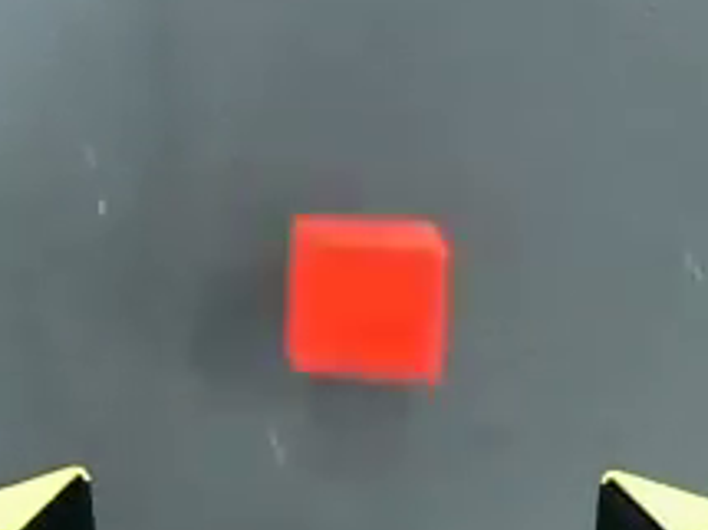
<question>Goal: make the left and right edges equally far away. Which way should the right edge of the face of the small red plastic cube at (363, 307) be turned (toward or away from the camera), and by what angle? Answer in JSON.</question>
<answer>{"turn": "away", "degrees": 5}</answer>
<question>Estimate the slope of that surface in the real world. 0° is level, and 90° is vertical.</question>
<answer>2°.</answer>
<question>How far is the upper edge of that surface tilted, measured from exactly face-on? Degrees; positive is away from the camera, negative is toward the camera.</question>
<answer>-4</answer>
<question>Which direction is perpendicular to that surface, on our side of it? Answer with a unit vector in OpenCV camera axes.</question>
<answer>x=-0.10, y=0.01, z=-1.00</answer>
